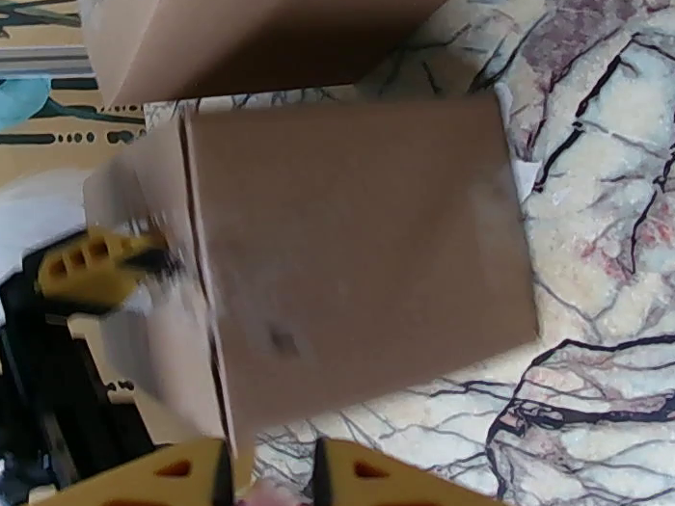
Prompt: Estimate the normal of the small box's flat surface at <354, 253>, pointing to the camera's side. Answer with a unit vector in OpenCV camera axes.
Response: (0.44, 0.00, -0.90)

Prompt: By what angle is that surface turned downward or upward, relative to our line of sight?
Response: 0°

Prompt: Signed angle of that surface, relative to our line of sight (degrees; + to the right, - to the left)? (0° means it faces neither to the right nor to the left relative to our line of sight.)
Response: 28

